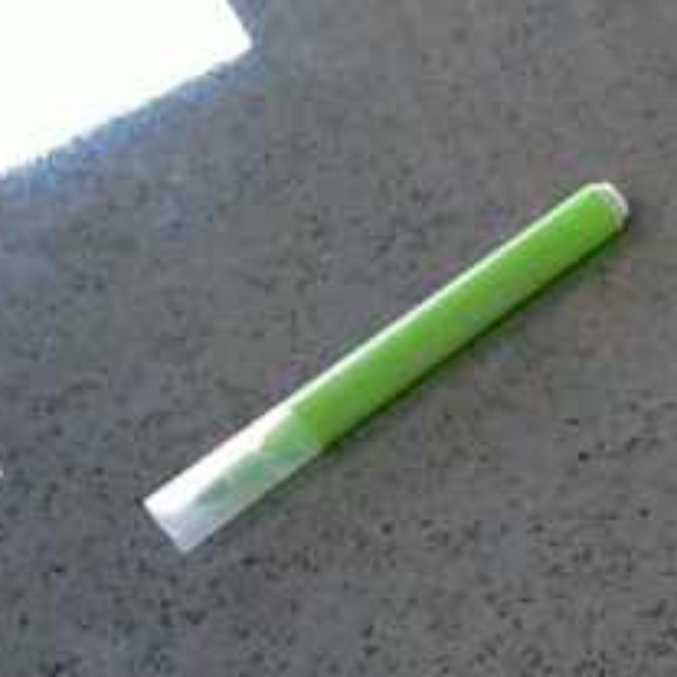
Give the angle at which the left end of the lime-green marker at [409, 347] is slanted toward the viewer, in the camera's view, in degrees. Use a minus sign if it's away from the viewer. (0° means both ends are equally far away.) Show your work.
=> Ends: left [161, 527]; right [621, 195]
Axis, right to left (right, down, forward): x=-0.81, y=0.58, z=0.00
Result: 2
